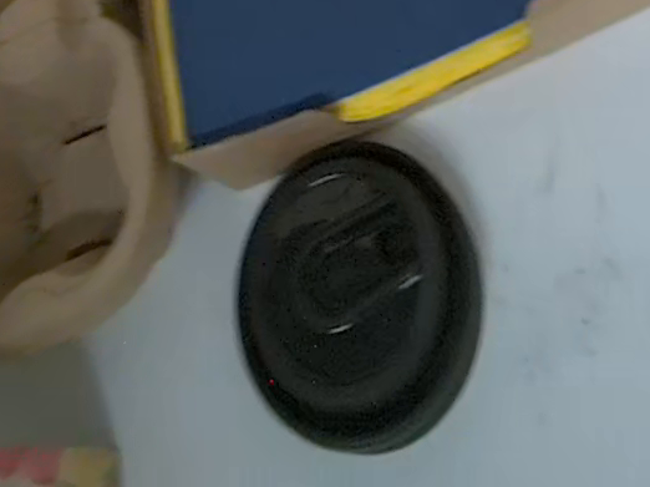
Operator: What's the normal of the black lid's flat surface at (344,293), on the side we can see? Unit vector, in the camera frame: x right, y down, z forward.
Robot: (-0.37, -0.16, -0.91)
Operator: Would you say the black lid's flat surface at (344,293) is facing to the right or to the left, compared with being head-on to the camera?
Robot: Left
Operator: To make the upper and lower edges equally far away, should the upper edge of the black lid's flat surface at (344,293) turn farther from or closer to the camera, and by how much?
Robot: Turn it closer to the camera by 7°
